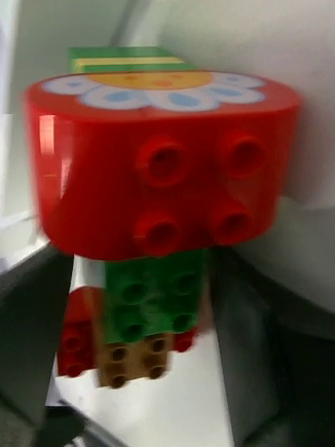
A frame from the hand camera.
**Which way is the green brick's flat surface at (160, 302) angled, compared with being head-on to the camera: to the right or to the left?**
To the right

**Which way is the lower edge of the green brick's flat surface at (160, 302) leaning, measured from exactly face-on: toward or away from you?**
Away from me

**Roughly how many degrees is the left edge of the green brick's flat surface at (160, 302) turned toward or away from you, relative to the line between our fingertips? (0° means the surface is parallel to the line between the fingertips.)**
16 degrees toward me

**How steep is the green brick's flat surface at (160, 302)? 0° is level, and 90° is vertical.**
71 degrees

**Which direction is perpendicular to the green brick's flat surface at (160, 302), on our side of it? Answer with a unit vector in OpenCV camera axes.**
x=0.29, y=0.54, z=-0.79

